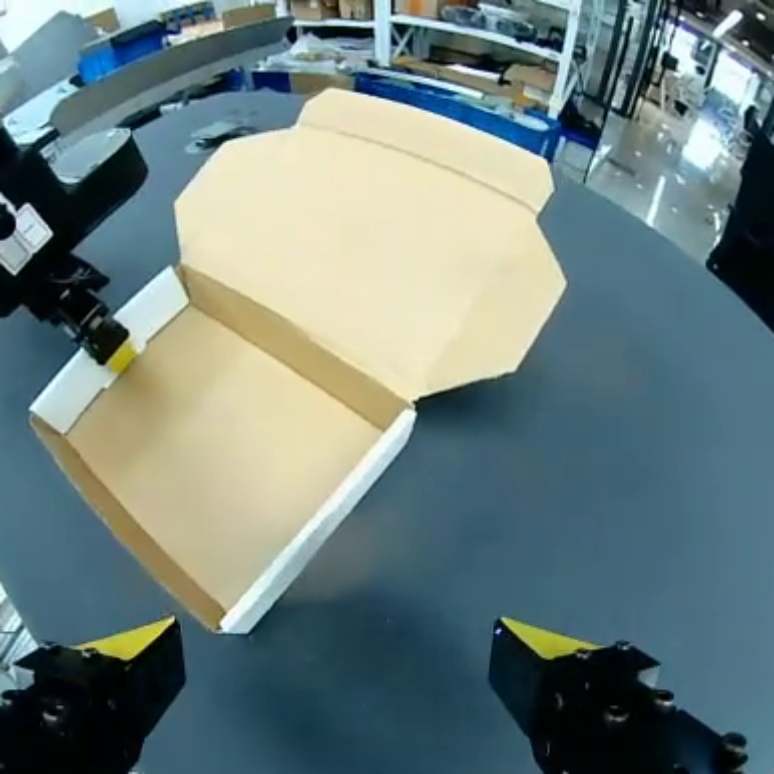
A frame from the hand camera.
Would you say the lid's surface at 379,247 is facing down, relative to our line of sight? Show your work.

Normal (right, down, forward): (-0.16, -0.23, -0.96)
Result: no

